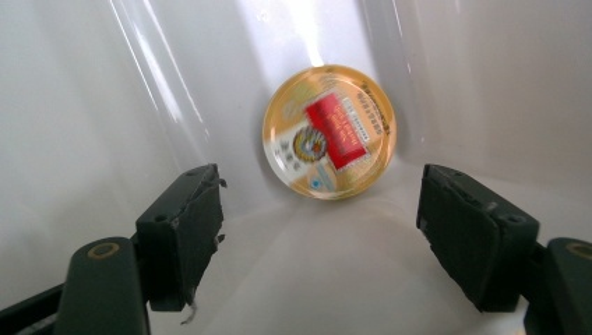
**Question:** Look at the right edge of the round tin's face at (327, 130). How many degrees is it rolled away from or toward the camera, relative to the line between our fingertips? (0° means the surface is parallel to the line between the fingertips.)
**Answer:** Away from the camera by 2 degrees.

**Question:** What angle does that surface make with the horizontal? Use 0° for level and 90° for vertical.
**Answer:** 4 degrees.

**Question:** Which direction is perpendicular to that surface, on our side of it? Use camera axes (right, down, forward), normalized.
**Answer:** (0.04, 0.18, -0.98)

